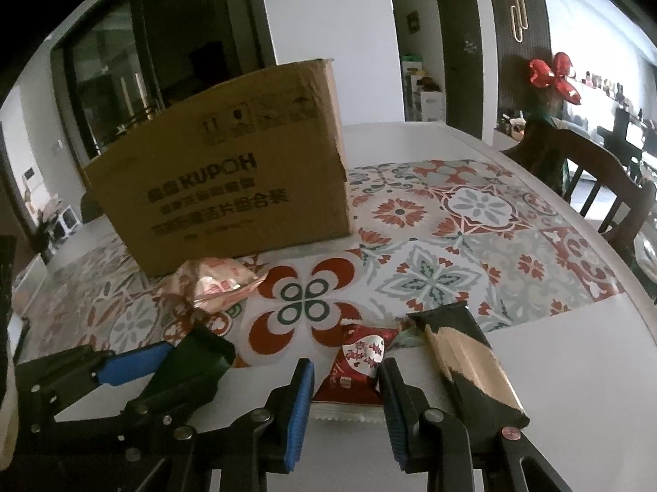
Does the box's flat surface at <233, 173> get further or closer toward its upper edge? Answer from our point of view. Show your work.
Normal (right, down, forward): [0.04, 0.63, -0.78]
Result: Closer.

